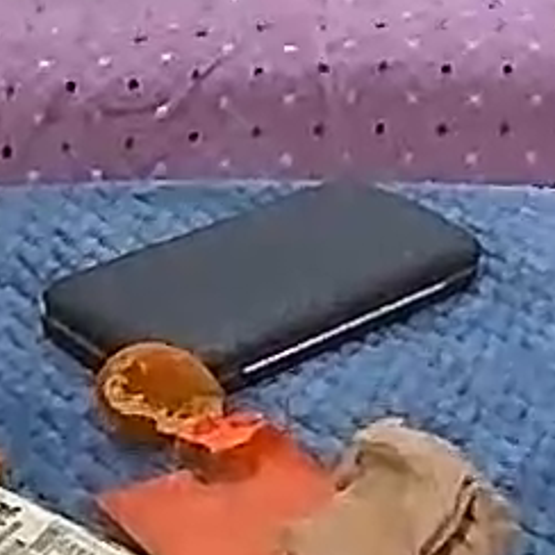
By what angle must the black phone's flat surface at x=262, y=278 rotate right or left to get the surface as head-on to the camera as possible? turn it 6 deg left
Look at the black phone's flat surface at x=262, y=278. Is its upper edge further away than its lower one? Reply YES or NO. YES
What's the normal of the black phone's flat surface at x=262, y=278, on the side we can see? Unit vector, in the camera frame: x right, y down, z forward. (0.06, -0.87, -0.50)
